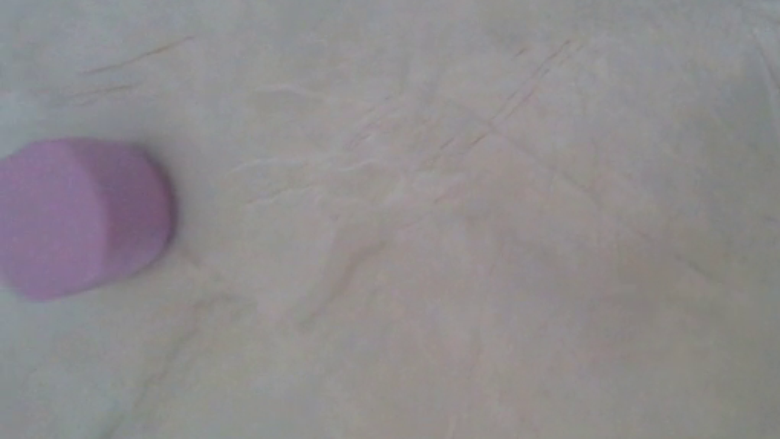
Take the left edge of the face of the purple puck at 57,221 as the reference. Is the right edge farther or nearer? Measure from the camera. nearer
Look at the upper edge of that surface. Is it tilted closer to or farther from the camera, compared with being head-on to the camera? closer
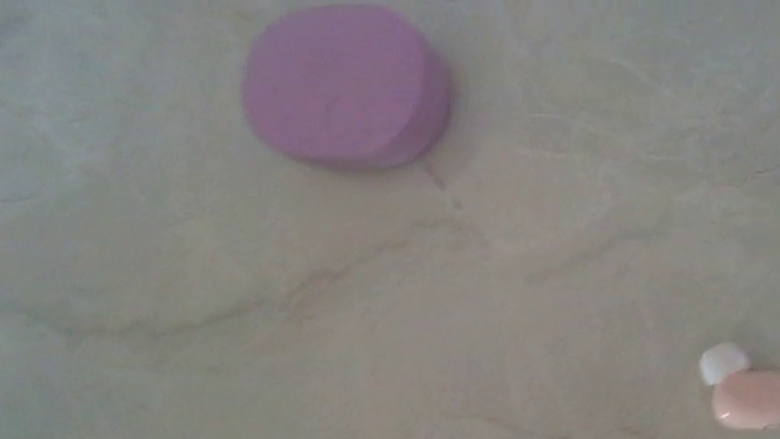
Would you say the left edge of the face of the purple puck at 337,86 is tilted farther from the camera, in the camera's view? yes
